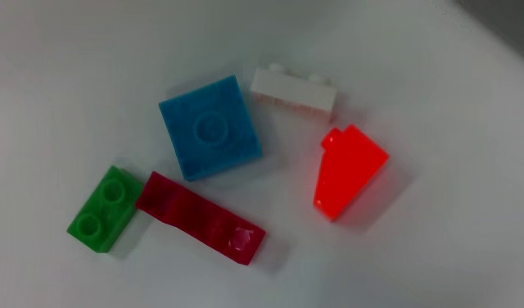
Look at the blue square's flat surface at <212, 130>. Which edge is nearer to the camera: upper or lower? The lower edge
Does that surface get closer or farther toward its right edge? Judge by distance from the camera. Closer
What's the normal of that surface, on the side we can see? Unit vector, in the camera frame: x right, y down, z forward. [-0.09, -0.17, -0.98]
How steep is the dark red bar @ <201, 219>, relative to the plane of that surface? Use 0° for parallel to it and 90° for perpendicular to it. 1 deg
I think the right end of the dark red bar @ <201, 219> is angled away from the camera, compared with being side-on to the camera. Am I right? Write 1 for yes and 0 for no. 0
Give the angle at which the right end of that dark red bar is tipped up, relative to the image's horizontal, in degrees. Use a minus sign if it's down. -30
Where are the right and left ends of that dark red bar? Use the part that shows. <255, 251> and <144, 186>
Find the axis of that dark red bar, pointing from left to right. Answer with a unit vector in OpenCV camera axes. [0.86, 0.49, -0.15]
